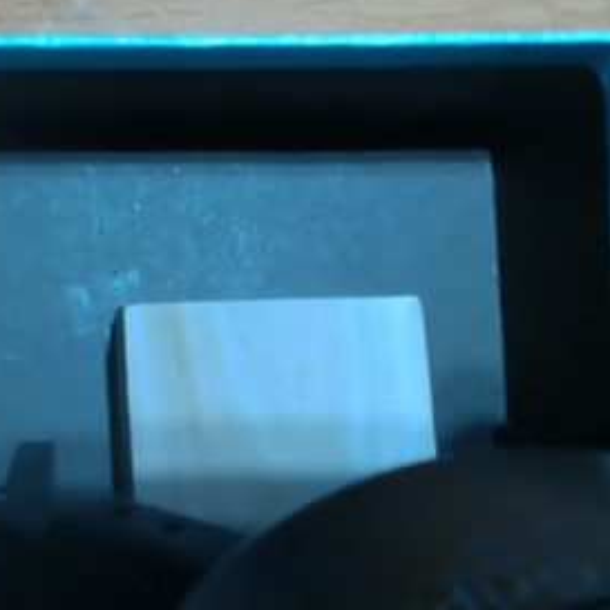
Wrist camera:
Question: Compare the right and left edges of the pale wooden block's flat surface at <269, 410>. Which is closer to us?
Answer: Left

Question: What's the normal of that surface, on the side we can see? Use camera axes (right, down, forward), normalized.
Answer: [0.21, -0.09, -0.97]

